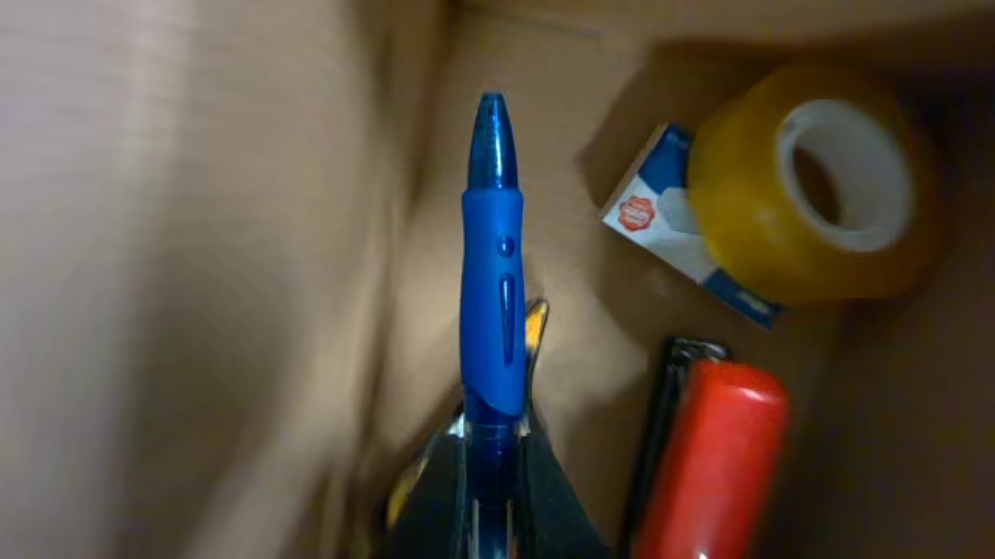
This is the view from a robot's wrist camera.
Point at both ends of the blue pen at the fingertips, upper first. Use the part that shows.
493,93 and 492,558
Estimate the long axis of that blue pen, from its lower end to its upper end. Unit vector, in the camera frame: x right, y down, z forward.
[0.00, -1.00, 0.04]
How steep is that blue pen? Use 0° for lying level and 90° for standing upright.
11°.
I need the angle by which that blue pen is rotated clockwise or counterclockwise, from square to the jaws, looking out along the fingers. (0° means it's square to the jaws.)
Counterclockwise by 1°.
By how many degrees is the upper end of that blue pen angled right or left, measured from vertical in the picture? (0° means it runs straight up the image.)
0°.
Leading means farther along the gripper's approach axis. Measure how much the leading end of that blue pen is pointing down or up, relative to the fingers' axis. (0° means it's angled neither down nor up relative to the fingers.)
Up by 62°.
